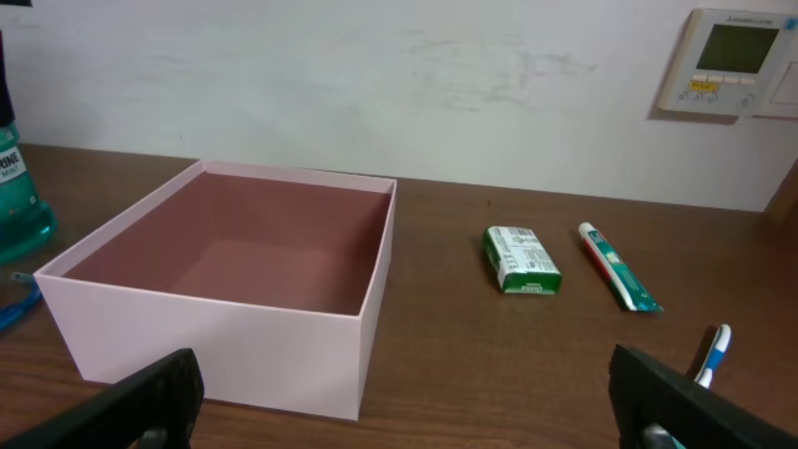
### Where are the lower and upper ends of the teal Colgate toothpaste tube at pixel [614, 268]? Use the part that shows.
[649, 316] and [582, 223]

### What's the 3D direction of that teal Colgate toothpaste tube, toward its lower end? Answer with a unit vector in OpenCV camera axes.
x=0.04, y=0.57, z=-0.82

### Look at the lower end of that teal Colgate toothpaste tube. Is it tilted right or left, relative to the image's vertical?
right

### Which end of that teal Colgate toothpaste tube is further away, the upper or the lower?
the upper end

